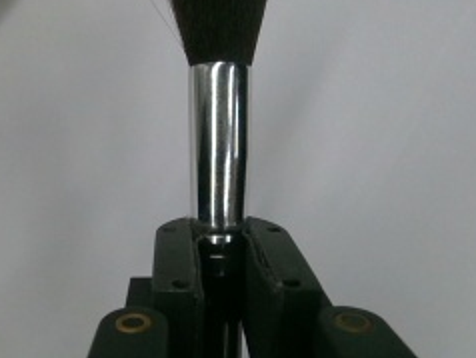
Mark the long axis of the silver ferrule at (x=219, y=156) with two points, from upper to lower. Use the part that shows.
(x=218, y=62) and (x=219, y=245)
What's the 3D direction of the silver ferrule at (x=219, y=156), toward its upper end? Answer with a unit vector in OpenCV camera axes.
x=-0.01, y=-0.99, z=-0.10
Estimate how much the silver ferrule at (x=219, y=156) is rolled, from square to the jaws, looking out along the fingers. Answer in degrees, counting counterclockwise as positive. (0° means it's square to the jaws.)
2
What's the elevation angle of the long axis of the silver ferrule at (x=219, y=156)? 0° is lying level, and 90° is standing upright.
22°
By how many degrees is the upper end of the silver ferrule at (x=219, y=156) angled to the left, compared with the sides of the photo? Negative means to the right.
0
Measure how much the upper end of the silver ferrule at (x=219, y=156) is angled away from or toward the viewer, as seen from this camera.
Toward the viewer by 3°
